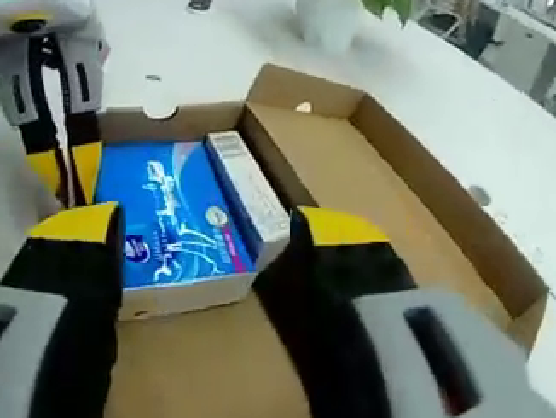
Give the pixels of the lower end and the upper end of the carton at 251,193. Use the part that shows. 282,257 and 219,129
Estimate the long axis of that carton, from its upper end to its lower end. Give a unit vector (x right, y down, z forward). (0.41, 0.76, -0.50)
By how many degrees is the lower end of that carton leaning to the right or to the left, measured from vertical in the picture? 26° to the right
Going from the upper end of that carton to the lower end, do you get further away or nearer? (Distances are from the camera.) nearer
